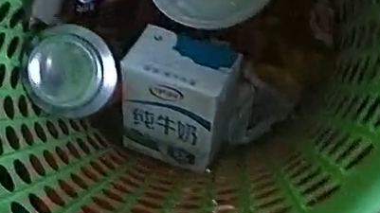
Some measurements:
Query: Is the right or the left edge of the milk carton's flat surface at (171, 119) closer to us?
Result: Right
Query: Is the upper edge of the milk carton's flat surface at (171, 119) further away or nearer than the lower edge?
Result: Nearer
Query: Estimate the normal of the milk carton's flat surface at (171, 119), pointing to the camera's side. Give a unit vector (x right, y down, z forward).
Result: (-0.40, 0.74, -0.54)
